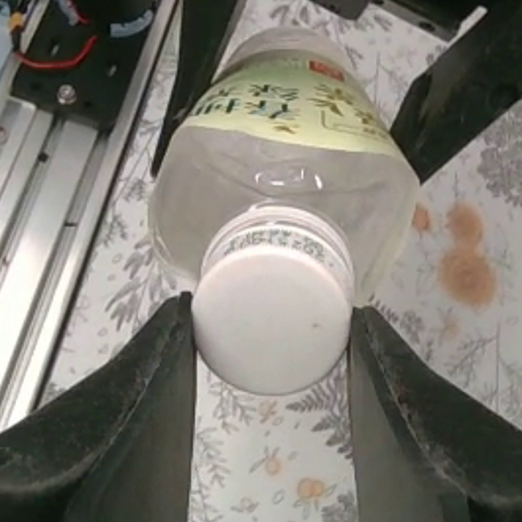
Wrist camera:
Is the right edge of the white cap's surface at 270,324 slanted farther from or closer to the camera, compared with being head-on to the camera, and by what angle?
closer to the camera by 3°
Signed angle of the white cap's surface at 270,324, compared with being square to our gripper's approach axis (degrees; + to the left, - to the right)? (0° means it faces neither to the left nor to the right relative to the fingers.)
2
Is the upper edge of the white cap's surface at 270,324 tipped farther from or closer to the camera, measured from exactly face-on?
closer to the camera
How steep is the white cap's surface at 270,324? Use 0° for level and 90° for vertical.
46°
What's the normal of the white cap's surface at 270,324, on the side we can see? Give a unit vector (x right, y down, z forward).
x=-0.07, y=0.32, z=-0.94
